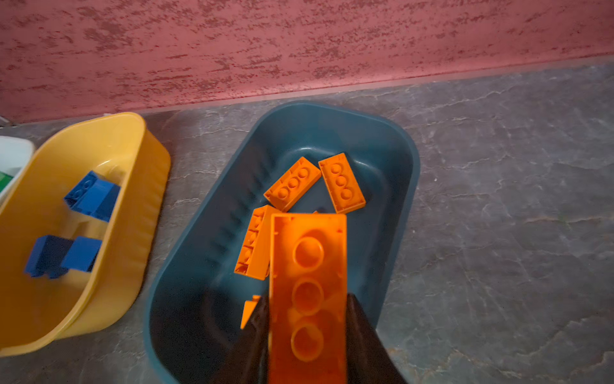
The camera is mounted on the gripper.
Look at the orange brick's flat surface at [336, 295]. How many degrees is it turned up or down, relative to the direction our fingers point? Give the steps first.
Normal (right, down, forward): (0.08, -0.18, -0.98)
Fingers: (-0.03, -0.47, 0.88)
Result: 39° up

